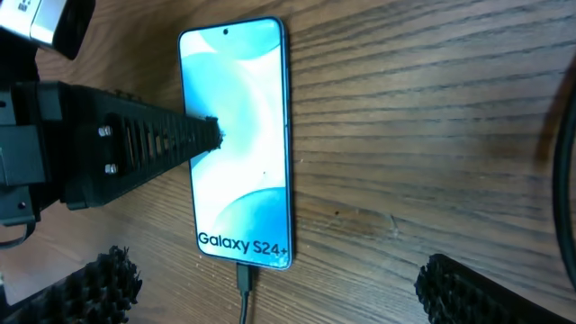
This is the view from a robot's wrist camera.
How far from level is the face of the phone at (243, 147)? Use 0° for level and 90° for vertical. 6 deg.
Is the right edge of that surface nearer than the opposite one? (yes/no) Yes.
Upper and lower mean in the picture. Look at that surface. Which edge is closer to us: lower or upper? The upper edge.
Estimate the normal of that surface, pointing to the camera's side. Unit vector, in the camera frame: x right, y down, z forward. (-0.44, 0.18, -0.88)
